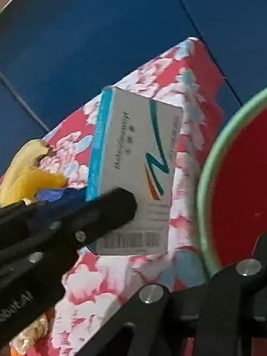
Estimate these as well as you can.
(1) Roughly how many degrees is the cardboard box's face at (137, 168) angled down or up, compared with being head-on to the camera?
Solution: 7 degrees down.
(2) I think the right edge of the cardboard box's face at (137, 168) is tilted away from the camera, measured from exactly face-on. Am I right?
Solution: Yes.
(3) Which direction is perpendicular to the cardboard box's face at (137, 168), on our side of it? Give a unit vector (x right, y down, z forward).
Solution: x=0.39, y=0.14, z=-0.91
